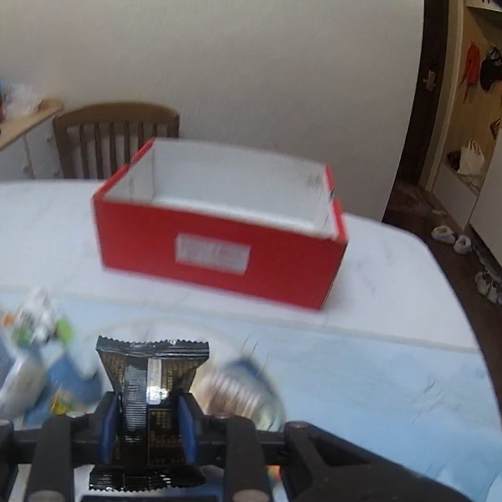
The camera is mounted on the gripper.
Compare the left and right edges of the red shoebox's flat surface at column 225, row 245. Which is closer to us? Right.
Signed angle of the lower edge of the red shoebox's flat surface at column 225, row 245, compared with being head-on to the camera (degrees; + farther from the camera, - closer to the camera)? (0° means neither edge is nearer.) 37
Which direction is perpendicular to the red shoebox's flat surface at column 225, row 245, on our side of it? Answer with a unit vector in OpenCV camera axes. (-0.13, 0.61, -0.78)
